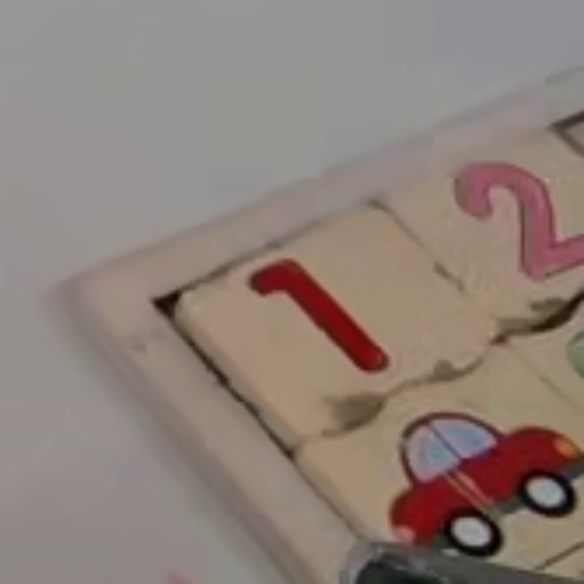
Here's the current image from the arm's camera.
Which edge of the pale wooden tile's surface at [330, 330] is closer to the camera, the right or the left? left
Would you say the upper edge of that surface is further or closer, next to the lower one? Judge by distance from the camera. further
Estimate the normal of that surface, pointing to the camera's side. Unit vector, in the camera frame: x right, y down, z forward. (0.26, -0.64, -0.73)
